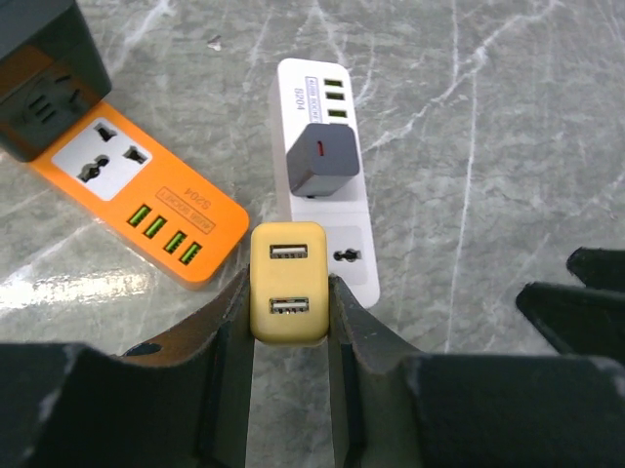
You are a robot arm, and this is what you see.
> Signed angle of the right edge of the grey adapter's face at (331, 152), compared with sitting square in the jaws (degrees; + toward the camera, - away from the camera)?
-18
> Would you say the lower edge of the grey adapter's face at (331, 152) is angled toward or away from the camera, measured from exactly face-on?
Toward.
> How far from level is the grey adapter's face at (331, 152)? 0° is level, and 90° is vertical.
2°.
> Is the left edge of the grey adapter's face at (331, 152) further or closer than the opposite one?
Closer.
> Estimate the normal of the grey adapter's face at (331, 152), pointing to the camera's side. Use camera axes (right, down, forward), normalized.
[0.31, -0.20, -0.93]
